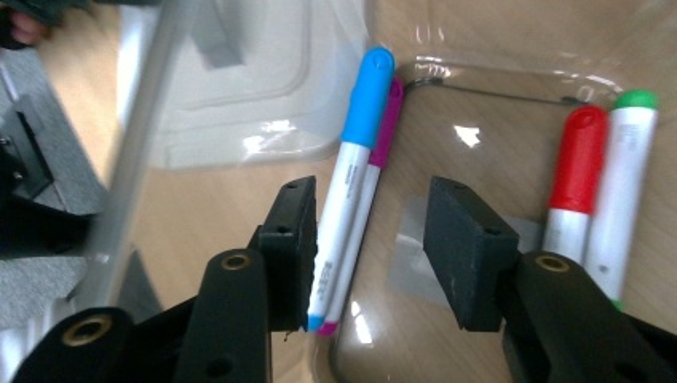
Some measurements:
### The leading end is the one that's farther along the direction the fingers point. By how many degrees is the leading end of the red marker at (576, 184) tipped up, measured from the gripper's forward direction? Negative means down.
69

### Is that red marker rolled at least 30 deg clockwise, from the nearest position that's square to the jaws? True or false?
False.

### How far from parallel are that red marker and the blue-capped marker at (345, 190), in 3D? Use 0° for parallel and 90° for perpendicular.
5 deg.

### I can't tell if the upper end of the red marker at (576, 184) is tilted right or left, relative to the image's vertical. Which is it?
Right.

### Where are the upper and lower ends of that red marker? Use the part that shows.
(591, 106) and (561, 258)

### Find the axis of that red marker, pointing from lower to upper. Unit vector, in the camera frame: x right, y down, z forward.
x=0.22, y=-0.97, z=0.05

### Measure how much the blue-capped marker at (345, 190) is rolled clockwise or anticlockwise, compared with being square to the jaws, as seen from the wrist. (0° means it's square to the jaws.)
14 deg clockwise.

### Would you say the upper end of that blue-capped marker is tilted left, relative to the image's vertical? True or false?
False.

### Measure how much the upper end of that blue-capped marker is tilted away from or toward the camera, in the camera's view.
2 deg toward the camera.

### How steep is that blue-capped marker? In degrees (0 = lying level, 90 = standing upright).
4 deg.

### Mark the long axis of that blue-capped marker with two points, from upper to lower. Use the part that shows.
(380, 47) and (310, 331)

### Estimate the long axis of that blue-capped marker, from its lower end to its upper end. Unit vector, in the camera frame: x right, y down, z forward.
x=0.24, y=-0.97, z=-0.04

